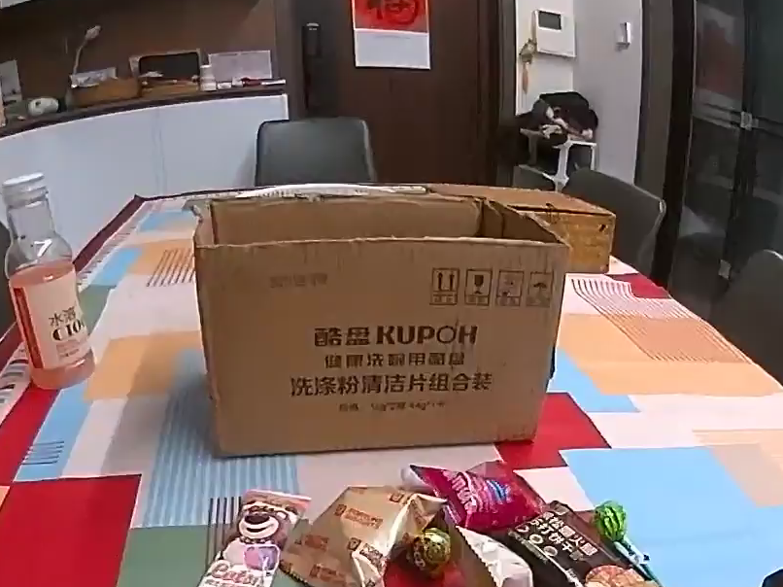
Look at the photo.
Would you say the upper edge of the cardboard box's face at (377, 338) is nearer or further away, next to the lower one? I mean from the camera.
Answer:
Nearer
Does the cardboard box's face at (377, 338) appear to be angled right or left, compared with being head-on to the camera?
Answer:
Right
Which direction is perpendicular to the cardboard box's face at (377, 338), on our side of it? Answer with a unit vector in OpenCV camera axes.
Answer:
(0.20, 0.36, -0.91)
